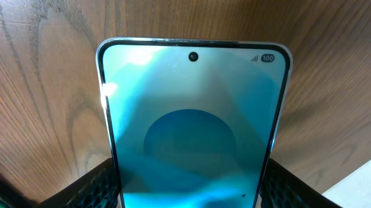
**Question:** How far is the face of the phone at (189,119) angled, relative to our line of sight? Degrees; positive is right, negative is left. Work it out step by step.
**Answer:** Normal (right, down, forward): (-0.03, 0.38, -0.92)
Result: -1

